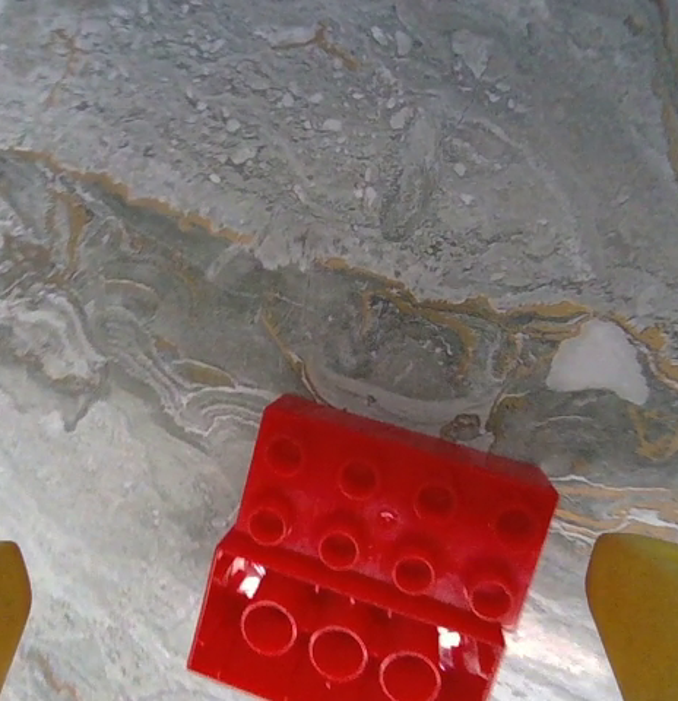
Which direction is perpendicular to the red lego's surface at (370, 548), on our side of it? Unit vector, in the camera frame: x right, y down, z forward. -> x=-0.13, y=0.08, z=-0.99
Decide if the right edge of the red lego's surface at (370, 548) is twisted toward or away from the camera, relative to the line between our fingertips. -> Toward.
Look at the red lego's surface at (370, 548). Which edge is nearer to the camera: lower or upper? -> Upper.
